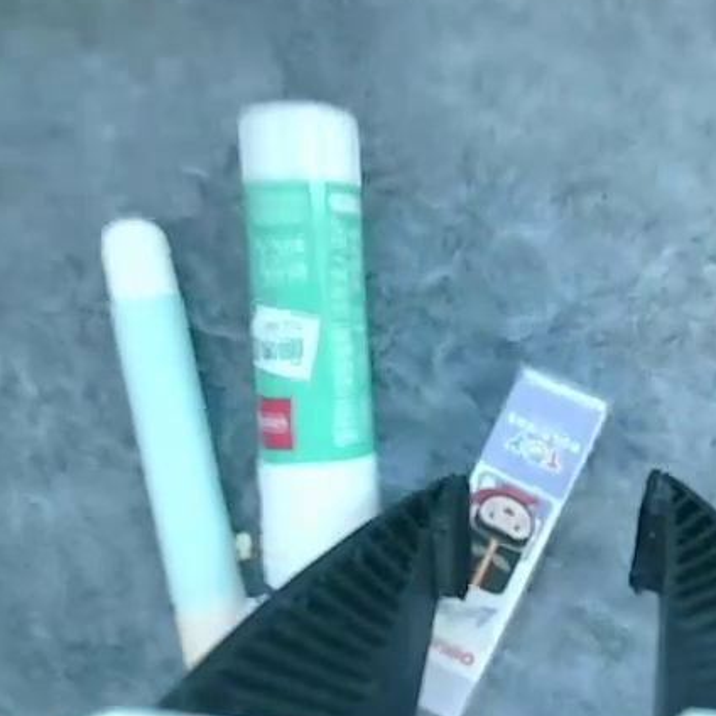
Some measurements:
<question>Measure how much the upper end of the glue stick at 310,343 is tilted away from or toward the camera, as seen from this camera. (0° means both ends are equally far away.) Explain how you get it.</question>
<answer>Ends: upper 296,101; lower 323,581
Axis, lower to upper (right, down, forward): (-0.05, -1.00, -0.01)
Result: 0°</answer>
